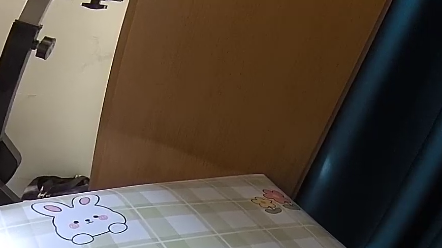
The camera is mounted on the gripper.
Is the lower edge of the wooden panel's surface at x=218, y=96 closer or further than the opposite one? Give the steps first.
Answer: Normal (right, down, forward): (0.10, 0.33, -0.94)
Result: further
